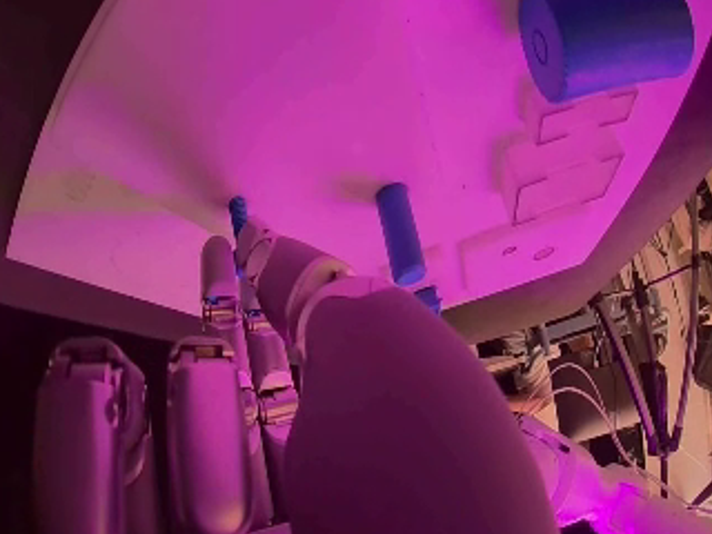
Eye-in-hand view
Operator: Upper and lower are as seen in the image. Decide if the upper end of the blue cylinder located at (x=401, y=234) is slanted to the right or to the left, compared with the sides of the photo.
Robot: To the left
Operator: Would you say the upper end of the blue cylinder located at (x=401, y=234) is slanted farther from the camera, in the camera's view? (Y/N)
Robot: Y
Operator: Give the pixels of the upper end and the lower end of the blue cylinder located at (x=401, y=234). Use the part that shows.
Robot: (x=388, y=184) and (x=413, y=284)
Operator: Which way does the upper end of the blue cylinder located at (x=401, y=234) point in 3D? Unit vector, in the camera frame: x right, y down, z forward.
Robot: (-0.19, -0.88, 0.44)
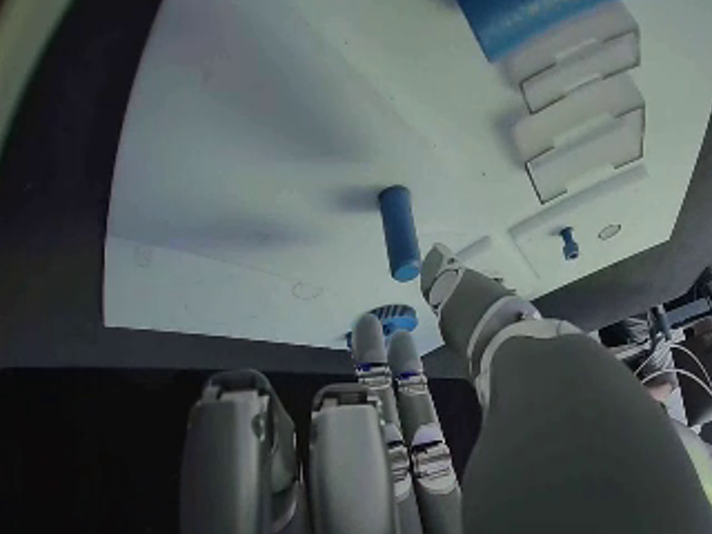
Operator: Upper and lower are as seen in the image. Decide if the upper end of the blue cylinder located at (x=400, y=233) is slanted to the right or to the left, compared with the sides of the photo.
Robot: To the left
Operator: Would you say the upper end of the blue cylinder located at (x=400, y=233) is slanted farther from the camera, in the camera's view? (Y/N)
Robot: Y
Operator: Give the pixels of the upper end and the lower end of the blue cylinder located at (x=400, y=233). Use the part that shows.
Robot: (x=392, y=186) and (x=408, y=280)
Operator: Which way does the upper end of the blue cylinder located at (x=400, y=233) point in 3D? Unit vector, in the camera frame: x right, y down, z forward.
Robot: (-0.14, -0.84, 0.52)
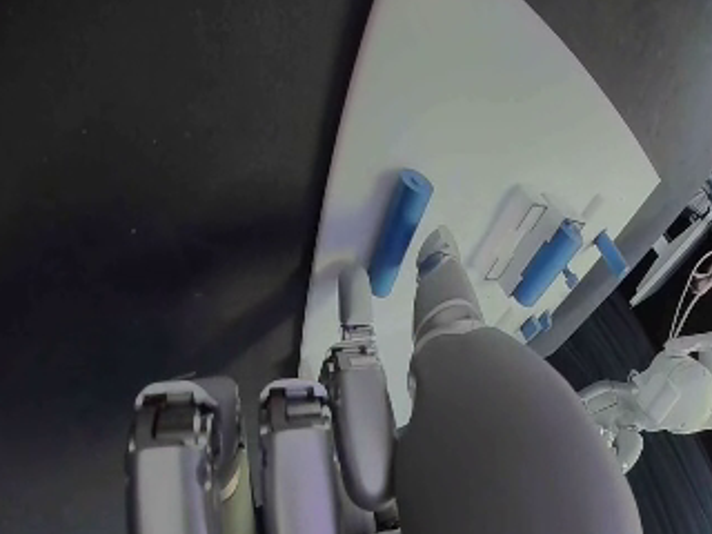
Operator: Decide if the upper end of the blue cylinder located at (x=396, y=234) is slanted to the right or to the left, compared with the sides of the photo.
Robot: To the right
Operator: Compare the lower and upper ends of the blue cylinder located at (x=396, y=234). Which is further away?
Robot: The lower end
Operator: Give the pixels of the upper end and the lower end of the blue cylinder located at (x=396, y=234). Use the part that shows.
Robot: (x=421, y=174) and (x=373, y=294)
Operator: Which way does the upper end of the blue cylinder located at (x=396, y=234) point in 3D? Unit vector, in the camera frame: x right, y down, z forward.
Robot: (0.27, -0.70, -0.66)
